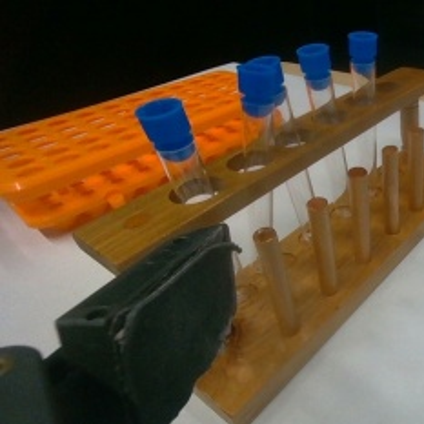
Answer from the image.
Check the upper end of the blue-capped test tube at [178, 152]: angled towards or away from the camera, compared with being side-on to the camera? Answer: towards the camera
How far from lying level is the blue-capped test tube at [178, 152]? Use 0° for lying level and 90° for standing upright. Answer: 75°
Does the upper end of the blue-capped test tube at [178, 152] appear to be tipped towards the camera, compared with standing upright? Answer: yes
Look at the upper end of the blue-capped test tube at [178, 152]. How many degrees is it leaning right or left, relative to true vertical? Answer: left by 2°
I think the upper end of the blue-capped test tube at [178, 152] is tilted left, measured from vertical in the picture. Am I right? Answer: yes
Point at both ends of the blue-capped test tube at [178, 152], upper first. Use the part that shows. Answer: [155, 100] and [199, 201]
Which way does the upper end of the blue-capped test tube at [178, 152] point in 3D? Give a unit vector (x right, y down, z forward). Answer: x=-0.25, y=-0.66, z=-0.71
